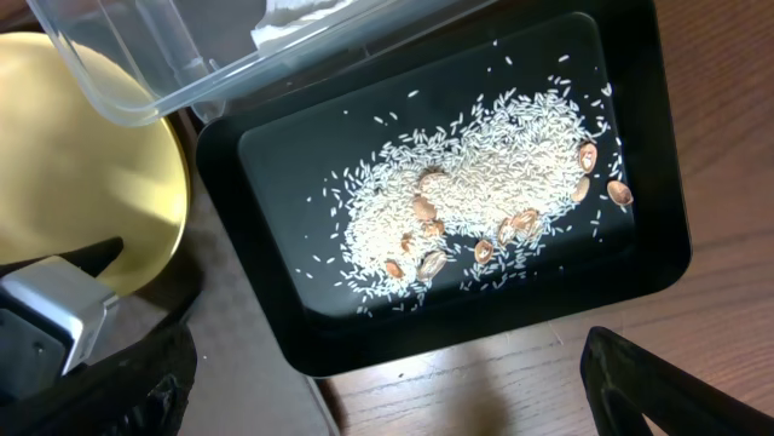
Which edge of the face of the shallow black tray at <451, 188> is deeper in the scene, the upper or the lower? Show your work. Normal (right, down, forward): [-0.06, 0.27, -0.96]
Result: lower
